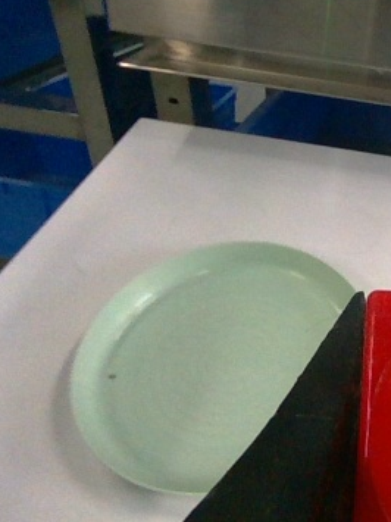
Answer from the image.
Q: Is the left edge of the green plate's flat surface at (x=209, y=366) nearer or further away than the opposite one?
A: Further away
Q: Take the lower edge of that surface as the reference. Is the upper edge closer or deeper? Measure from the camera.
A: Deeper
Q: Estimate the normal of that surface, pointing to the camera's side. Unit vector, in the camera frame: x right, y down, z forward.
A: x=-0.13, y=-0.69, z=-0.71
